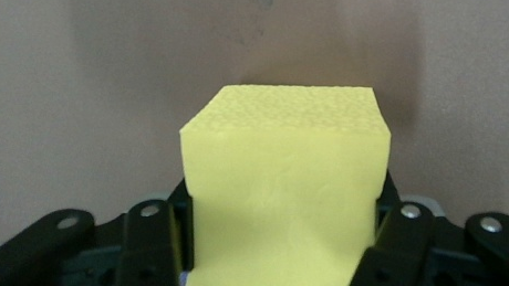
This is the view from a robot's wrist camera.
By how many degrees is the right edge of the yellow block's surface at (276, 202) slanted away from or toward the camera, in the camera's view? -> 7° toward the camera
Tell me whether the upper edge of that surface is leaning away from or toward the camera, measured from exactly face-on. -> toward the camera
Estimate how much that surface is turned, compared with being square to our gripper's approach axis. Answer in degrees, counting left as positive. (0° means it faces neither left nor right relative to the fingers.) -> 1
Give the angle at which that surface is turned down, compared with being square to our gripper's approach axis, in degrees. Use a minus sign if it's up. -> 3
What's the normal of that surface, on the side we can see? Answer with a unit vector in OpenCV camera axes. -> [-0.15, 0.39, -0.91]
